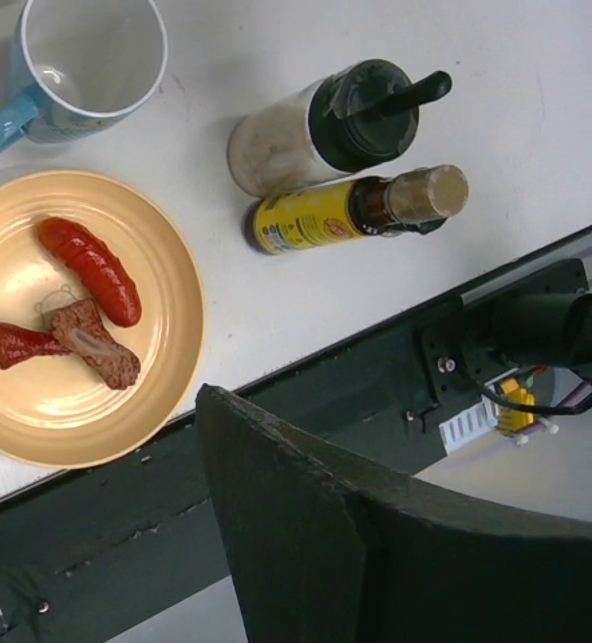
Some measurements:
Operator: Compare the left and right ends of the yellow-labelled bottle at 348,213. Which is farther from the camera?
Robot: The left end.
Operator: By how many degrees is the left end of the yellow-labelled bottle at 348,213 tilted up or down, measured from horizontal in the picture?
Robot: 10 degrees down.
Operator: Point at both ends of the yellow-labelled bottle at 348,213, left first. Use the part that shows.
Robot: 246,232 and 468,192
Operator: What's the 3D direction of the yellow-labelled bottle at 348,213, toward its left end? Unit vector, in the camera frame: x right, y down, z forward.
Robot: x=-0.68, y=-0.02, z=0.73
